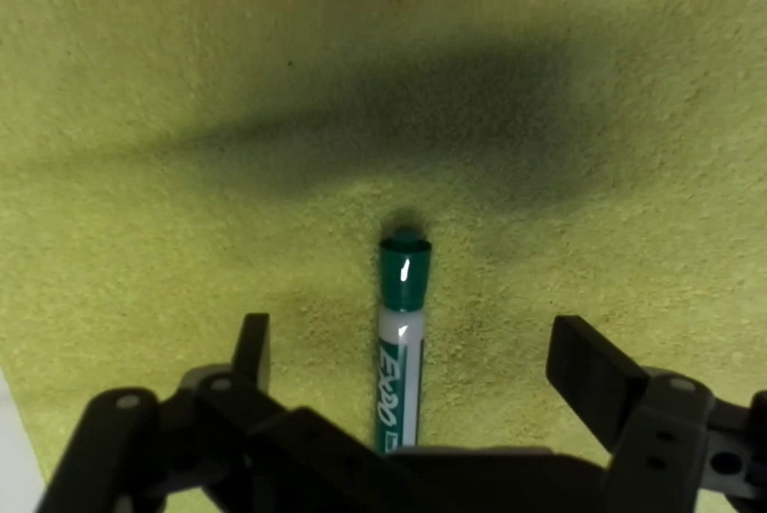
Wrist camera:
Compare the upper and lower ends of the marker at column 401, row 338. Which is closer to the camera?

the upper end

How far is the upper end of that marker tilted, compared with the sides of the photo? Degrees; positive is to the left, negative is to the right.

-3

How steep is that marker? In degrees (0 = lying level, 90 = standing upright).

0 deg

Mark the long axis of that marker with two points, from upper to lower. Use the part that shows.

column 407, row 228 and column 394, row 455

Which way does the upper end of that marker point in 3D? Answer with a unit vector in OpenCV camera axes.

(0.04, -0.93, -0.37)

